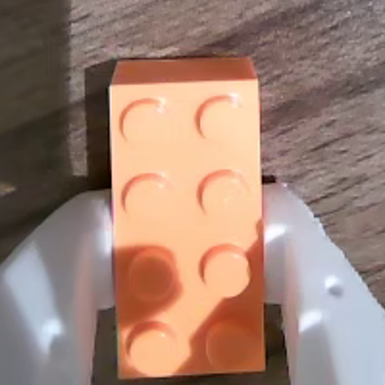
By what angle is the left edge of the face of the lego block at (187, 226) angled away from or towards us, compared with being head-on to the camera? 0°
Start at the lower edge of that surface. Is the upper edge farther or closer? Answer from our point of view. closer
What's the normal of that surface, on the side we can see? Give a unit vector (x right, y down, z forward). (0.00, 0.34, -0.94)
